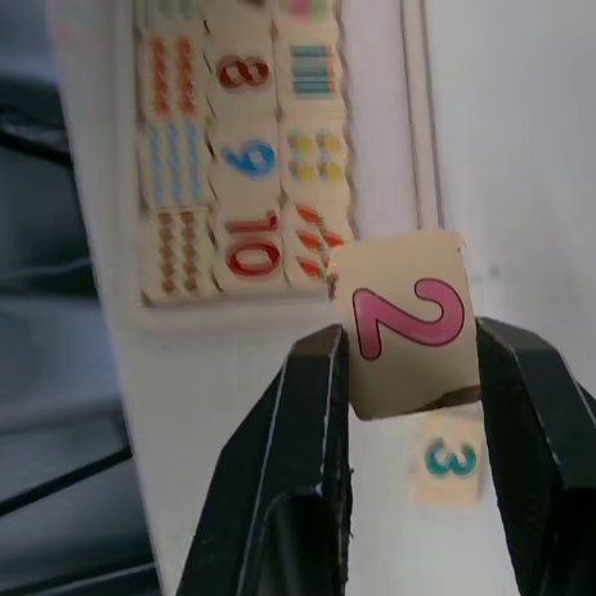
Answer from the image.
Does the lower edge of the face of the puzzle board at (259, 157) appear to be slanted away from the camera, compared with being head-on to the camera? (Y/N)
N

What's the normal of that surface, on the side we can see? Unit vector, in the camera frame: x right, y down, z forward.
x=0.01, y=-0.08, z=-1.00

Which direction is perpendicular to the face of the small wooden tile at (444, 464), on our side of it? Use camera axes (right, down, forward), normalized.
x=-0.02, y=-0.15, z=-0.99

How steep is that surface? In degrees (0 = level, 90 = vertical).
5°

